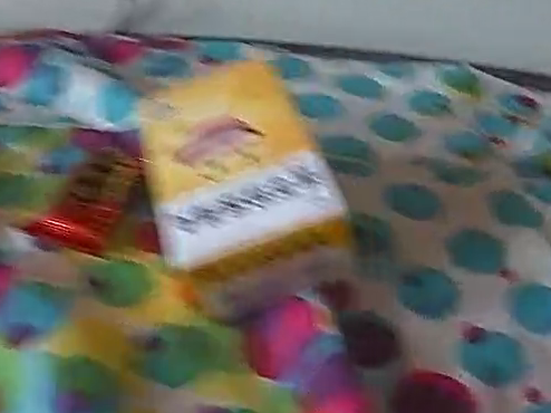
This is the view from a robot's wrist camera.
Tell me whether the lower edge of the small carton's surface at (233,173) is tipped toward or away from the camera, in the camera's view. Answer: toward
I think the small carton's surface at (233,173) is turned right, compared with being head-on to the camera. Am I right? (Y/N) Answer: N
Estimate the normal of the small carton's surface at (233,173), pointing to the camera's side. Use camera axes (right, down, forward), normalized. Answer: x=-0.24, y=-0.65, z=-0.72
